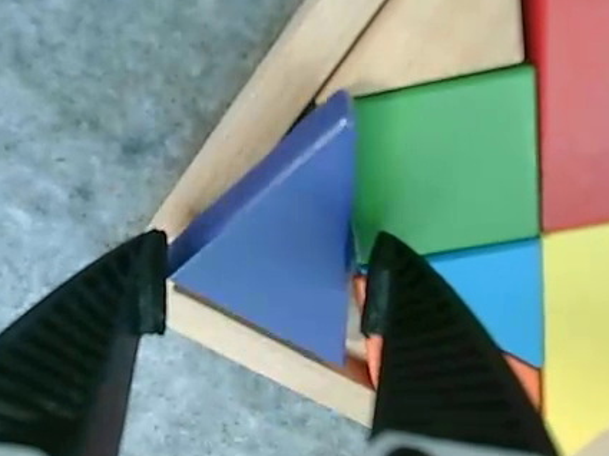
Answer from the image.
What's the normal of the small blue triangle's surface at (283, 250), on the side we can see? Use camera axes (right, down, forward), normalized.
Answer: x=0.15, y=0.64, z=-0.75
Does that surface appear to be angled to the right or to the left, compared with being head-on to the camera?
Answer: To the right
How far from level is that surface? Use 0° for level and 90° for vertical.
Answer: 6°
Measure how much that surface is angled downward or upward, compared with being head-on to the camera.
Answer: 42° downward
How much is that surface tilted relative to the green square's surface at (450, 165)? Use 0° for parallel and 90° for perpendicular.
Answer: 7°
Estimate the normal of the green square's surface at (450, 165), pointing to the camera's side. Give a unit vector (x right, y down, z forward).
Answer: x=0.09, y=0.55, z=-0.83
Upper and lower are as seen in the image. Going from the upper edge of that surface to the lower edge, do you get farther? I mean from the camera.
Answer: Yes
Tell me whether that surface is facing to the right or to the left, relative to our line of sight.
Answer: To the right
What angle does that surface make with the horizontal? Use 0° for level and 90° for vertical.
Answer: 2°
